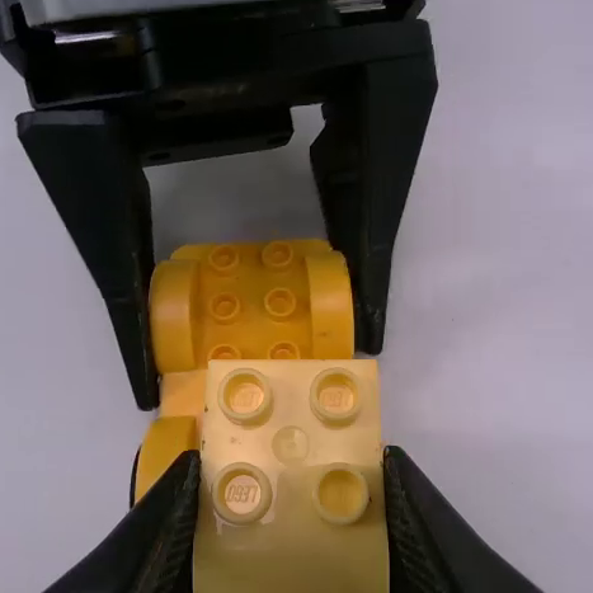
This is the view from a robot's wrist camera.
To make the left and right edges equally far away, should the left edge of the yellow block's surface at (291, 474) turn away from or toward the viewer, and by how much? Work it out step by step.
Normal (right, down, forward): [-0.03, -0.40, -0.92]
Result: turn it toward the viewer by 2 degrees

